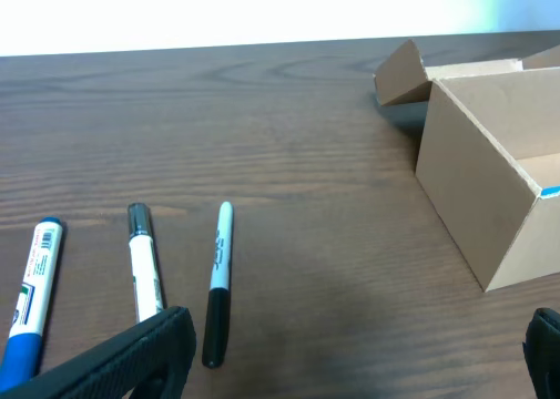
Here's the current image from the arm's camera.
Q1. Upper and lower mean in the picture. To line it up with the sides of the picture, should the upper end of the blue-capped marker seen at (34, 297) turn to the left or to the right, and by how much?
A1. turn it left by 11°

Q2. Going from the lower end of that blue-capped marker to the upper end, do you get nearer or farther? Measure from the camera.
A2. farther

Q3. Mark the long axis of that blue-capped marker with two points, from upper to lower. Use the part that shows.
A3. (49, 217) and (16, 389)

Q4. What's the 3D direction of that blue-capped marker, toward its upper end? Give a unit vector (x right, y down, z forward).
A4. x=-0.26, y=-0.68, z=0.69

